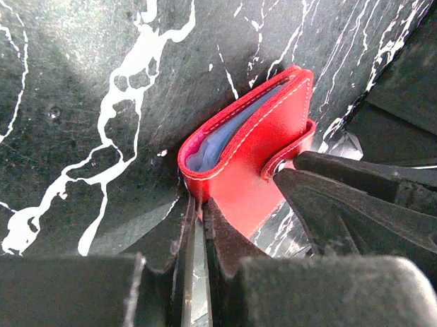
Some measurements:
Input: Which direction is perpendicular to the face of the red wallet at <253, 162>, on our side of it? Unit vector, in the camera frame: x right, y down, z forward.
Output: x=0.71, y=0.51, z=-0.49
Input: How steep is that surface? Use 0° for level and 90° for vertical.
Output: 4°
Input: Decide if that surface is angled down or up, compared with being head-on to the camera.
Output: down
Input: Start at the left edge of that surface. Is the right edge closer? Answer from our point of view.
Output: nope
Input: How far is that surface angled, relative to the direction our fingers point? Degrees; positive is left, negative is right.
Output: -43
